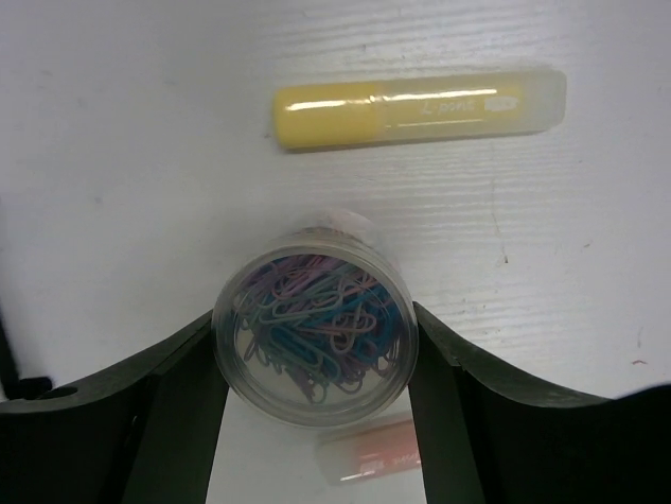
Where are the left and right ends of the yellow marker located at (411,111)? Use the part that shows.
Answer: (274,123) and (565,99)
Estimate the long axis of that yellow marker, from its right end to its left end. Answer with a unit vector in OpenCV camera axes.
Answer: x=-1.00, y=0.09, z=-0.01
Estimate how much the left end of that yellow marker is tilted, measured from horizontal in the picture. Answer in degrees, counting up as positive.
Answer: -5
